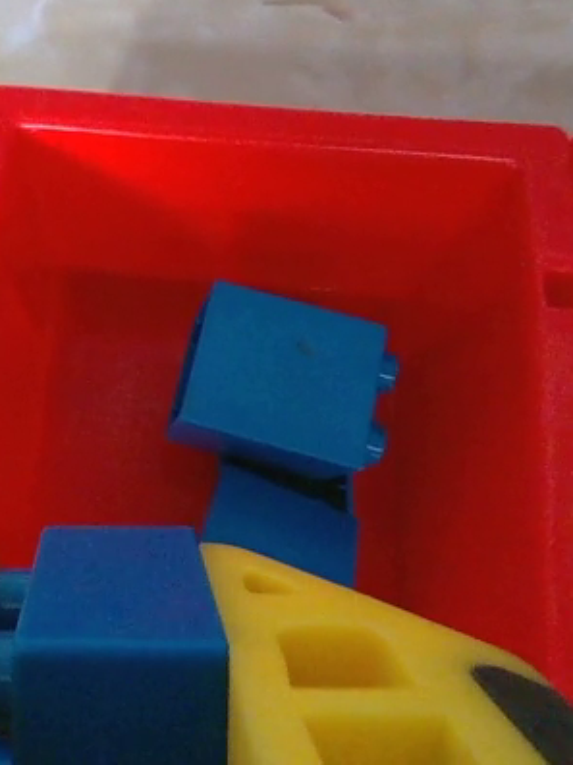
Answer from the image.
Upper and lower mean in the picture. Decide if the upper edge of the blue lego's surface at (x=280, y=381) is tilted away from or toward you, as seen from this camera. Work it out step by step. Normal (right, down, forward): x=0.22, y=-0.19, z=-0.96
Result: away
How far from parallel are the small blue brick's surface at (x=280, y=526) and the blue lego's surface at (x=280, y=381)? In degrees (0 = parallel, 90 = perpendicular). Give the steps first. Normal (right, down, forward): x=0.33, y=-0.63, z=-0.70
Other normal: x=0.22, y=-0.19, z=-0.96
Result: 30 degrees
